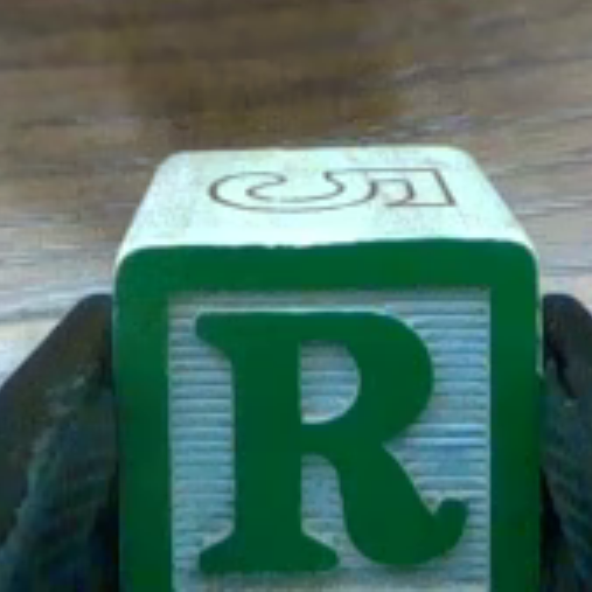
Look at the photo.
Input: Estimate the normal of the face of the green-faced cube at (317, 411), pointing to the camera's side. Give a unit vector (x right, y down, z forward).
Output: x=0.04, y=0.26, z=-0.96
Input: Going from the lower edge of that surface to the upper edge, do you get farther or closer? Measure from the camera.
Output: Closer
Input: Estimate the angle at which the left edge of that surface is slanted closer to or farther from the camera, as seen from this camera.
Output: Closer by 3 degrees
